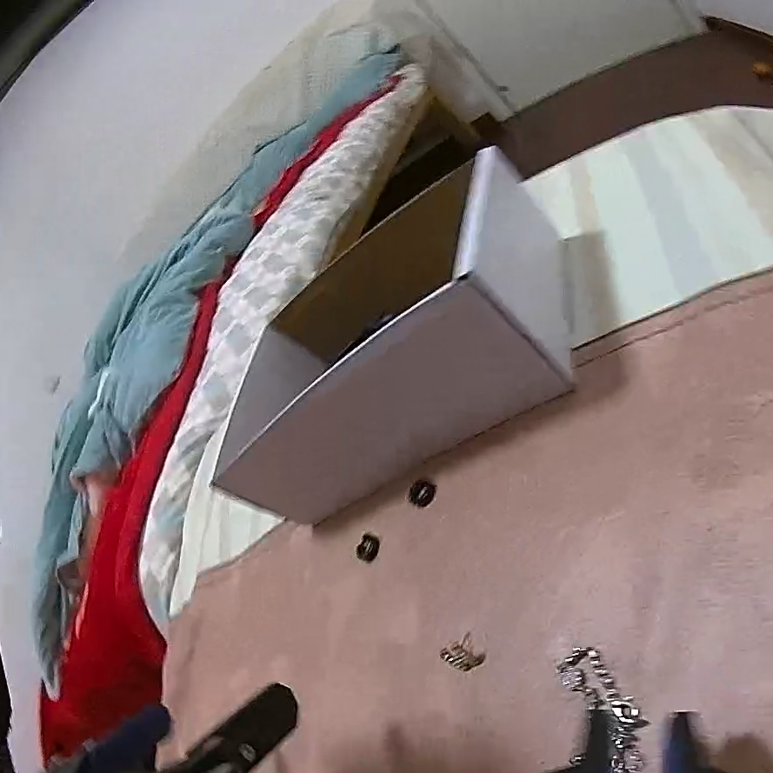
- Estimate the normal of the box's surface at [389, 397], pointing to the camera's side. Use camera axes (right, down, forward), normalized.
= (-0.10, 0.74, -0.67)
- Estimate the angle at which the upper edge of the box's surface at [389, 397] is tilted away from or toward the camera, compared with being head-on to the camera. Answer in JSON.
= {"direction": "toward", "degrees": 49}
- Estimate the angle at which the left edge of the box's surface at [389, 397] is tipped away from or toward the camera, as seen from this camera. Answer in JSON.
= {"direction": "away", "degrees": 8}
